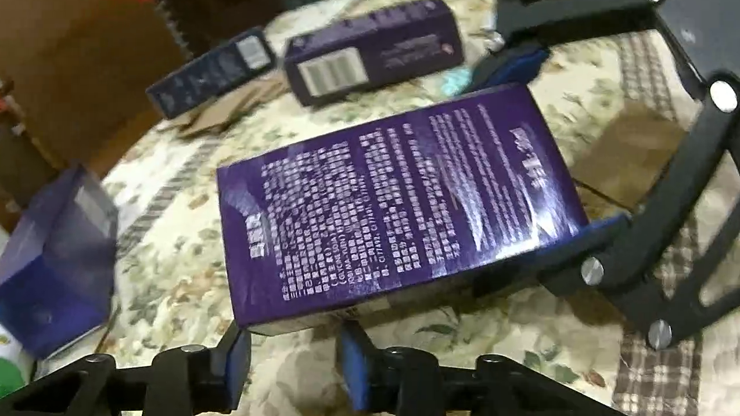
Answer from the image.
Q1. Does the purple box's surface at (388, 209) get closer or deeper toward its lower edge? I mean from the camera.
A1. Closer

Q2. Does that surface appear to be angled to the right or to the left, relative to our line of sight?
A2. Left

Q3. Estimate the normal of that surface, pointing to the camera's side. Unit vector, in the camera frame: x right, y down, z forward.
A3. x=-0.17, y=-0.35, z=-0.92

